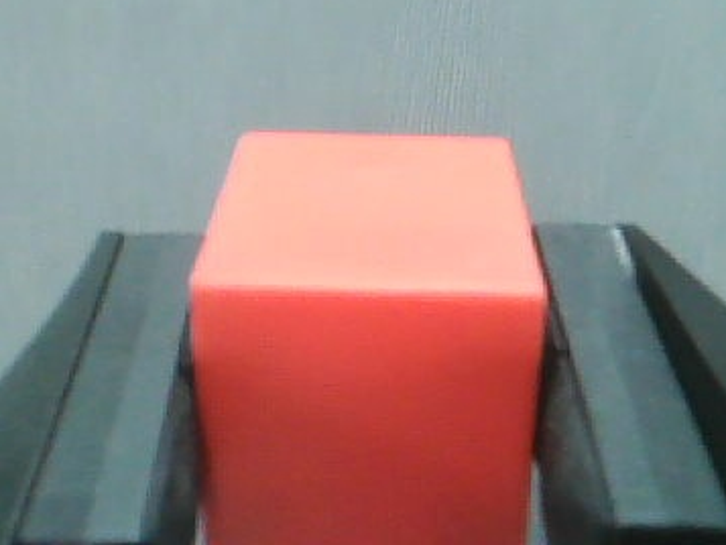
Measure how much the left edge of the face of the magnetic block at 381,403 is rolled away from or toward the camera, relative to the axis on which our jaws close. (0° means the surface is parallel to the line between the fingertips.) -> 1° away
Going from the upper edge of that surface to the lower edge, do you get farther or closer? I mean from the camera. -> Farther
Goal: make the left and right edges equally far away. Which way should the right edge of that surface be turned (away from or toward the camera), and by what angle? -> Turn it 1° toward the camera
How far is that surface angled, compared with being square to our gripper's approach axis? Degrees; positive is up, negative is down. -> 1
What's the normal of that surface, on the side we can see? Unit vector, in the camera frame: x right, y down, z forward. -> [0.00, 0.56, -0.83]
